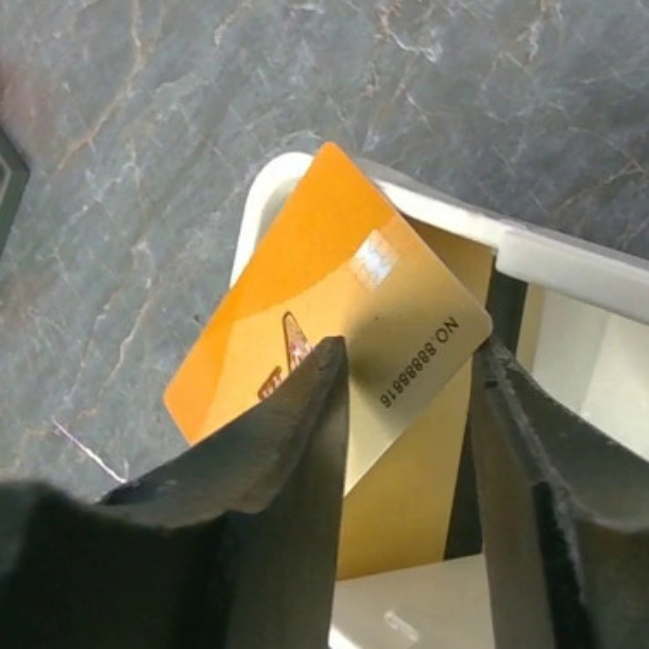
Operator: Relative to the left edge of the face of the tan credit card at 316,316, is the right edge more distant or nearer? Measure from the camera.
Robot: nearer
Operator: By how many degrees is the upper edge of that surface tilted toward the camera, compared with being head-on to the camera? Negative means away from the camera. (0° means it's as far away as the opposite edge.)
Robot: 7
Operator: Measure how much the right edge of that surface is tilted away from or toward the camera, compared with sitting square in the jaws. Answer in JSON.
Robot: {"direction": "toward", "degrees": 30}
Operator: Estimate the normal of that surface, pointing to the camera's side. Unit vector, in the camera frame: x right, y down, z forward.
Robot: x=-0.61, y=0.10, z=-0.79
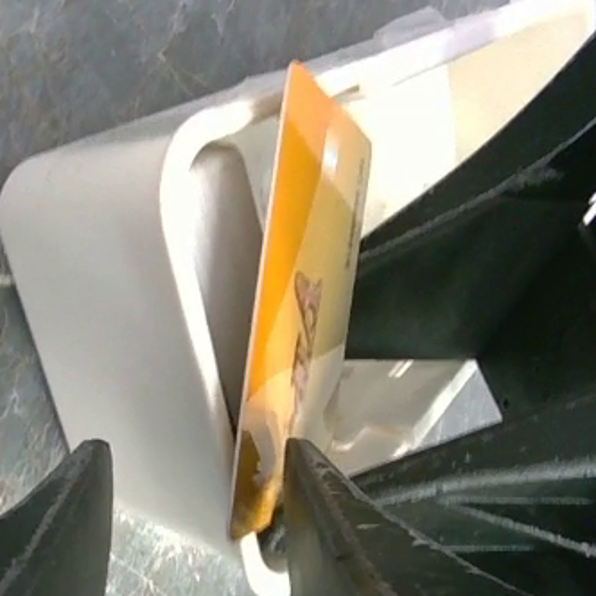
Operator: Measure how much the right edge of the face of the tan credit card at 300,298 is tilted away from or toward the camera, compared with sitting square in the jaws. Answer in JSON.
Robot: {"direction": "away", "degrees": 56}
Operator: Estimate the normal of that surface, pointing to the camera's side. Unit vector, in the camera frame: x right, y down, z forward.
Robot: x=0.89, y=0.13, z=-0.43
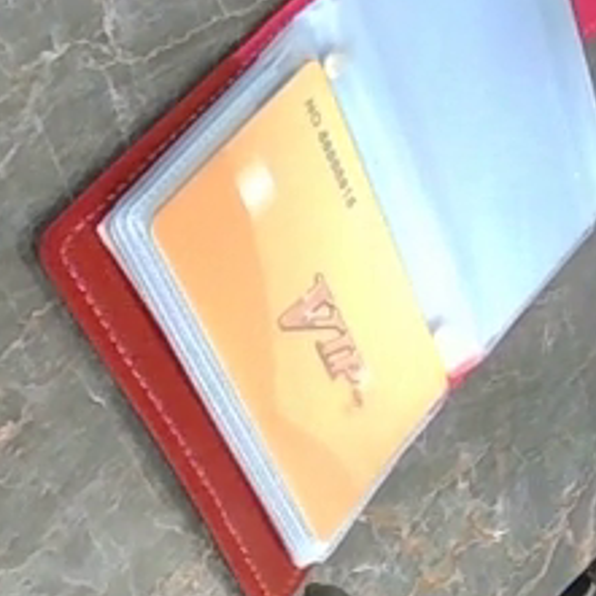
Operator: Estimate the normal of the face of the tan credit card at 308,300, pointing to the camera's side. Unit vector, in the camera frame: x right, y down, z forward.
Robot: x=0.74, y=0.08, z=-0.67
